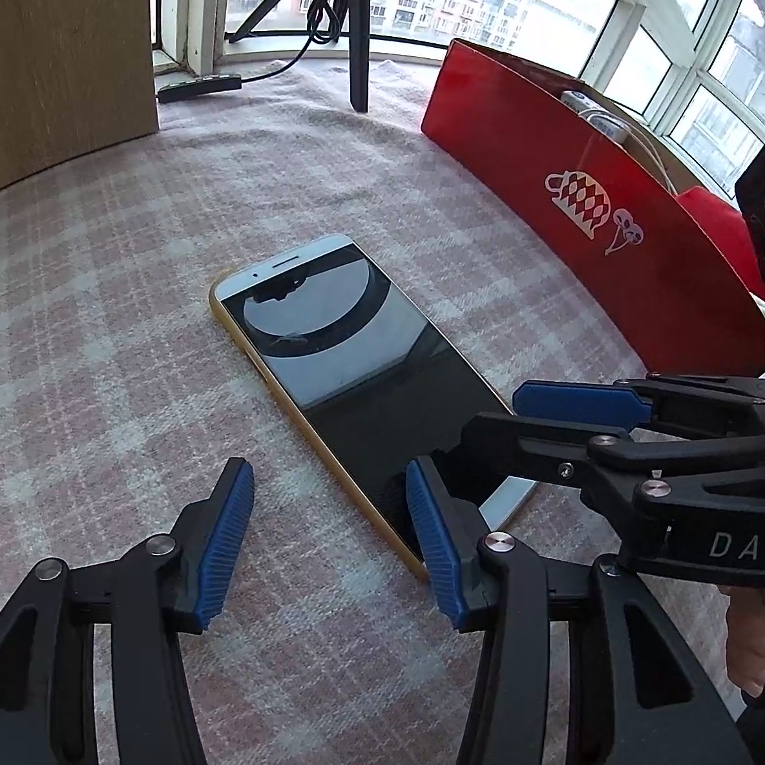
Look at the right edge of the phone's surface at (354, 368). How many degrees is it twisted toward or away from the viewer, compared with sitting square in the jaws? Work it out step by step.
Normal (right, down, forward): x=0.29, y=-0.45, z=-0.84
Line between the fingertips: x=0.99, y=0.00, z=0.14
Result: 10 degrees away
